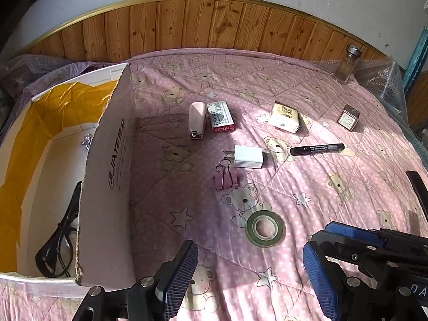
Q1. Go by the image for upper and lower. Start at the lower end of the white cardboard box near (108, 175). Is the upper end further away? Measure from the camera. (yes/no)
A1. Yes

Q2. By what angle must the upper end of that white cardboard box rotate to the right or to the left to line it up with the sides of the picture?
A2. Turn it 6 degrees left

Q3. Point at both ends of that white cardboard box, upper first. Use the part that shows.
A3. (135, 65) and (113, 289)

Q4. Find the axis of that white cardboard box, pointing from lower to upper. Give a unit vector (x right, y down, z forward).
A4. x=-0.17, y=-0.82, z=0.55

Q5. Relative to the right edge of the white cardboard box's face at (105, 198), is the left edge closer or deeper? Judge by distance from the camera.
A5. Closer

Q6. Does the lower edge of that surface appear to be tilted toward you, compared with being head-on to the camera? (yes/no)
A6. Yes

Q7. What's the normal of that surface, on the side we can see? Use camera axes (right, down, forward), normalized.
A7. x=0.98, y=-0.09, z=0.18

